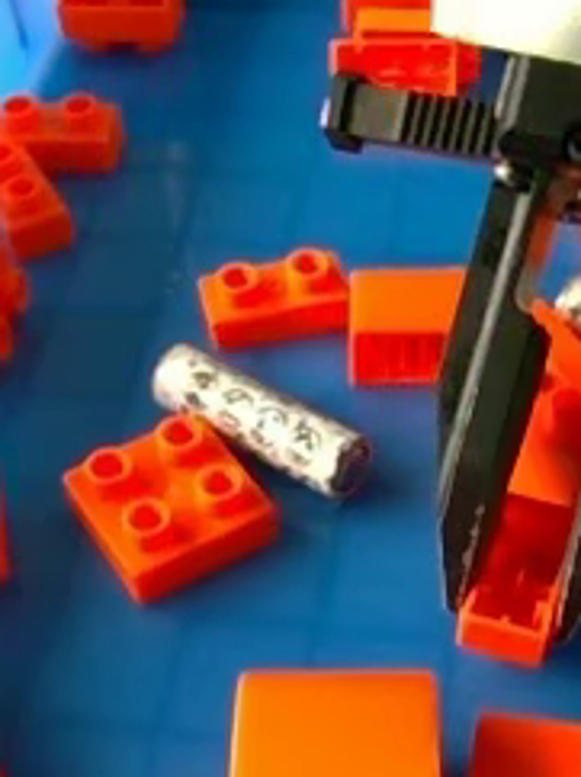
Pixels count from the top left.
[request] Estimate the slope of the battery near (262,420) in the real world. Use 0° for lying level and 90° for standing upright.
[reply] 1 deg
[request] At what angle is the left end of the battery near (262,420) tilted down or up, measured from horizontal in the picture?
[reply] 30 deg up
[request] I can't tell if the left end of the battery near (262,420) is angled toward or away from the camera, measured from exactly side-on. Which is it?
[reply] away from the camera
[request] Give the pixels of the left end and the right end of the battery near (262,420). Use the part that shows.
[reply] (159,362) and (362,477)
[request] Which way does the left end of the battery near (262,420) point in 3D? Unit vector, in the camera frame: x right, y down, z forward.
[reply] (-0.76, -0.41, 0.50)
